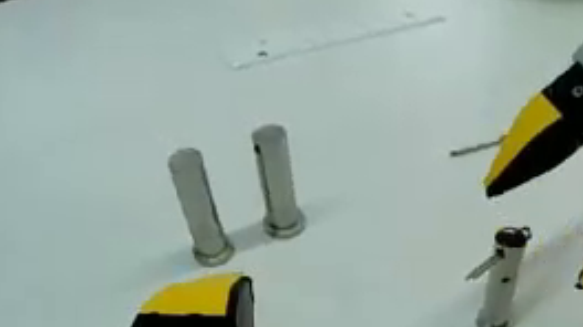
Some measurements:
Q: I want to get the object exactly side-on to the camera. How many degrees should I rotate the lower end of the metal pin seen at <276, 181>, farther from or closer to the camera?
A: turn it 37 deg closer to the camera
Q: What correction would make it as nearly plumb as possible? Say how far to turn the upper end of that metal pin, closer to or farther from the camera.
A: turn it 1 deg closer to the camera
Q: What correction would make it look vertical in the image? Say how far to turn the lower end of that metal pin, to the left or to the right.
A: turn it 9 deg left
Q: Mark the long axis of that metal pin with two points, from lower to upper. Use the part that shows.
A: <287, 237> and <268, 125>
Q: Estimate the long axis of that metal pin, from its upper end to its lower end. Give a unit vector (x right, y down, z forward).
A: [0.10, 0.82, 0.57]
